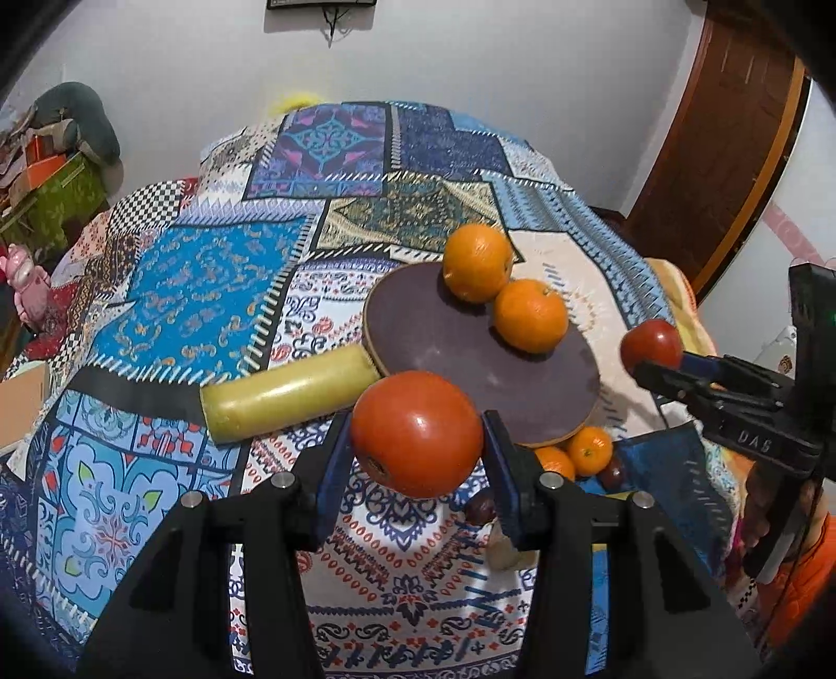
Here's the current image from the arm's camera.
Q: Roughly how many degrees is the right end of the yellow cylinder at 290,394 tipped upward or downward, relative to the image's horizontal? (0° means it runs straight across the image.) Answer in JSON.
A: {"direction": "up", "degrees": 20}
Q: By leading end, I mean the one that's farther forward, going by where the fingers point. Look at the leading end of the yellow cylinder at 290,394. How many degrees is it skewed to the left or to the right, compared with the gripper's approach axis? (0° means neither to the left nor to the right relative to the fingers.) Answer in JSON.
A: {"direction": "right", "degrees": 60}
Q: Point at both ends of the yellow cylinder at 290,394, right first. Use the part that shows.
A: 375,363 and 206,424
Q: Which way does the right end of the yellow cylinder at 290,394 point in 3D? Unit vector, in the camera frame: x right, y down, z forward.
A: (0.85, -0.31, 0.43)
